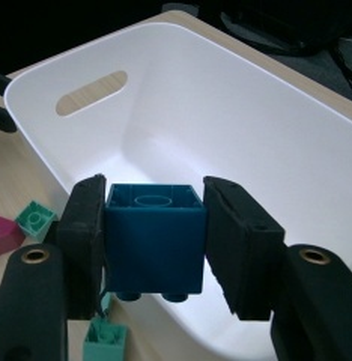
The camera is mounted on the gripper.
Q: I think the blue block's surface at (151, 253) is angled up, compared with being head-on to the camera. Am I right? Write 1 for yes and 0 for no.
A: 0
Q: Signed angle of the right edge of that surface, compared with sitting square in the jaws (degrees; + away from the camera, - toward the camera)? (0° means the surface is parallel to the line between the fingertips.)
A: -1
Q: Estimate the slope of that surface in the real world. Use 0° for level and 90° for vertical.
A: 51°
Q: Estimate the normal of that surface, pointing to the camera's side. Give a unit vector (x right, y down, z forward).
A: x=0.13, y=0.22, z=-0.97
